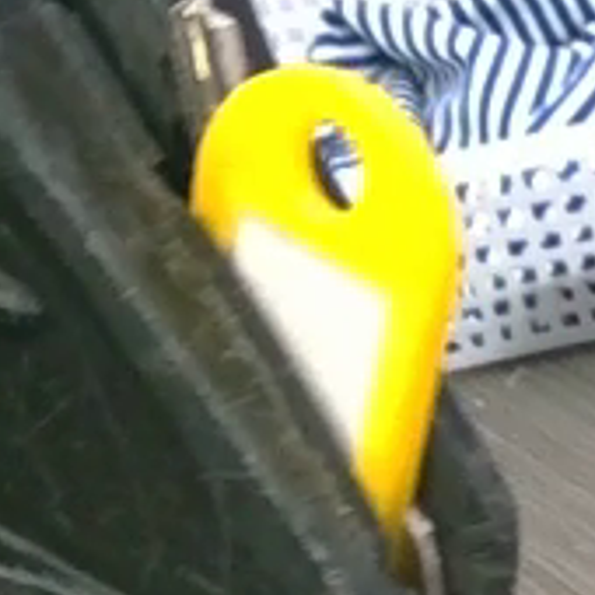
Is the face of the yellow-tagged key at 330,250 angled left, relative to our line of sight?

Yes.

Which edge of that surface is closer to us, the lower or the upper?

Upper.

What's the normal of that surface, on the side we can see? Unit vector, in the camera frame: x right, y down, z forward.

x=-0.70, y=0.22, z=-0.68

